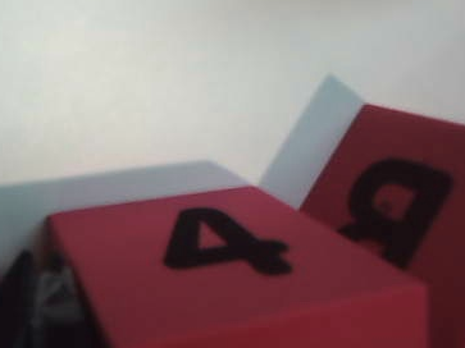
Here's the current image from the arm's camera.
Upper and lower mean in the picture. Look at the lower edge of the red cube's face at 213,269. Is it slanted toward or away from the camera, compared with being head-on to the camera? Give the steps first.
Normal (right, down, forward): [-0.01, -0.96, -0.29]
Result: toward
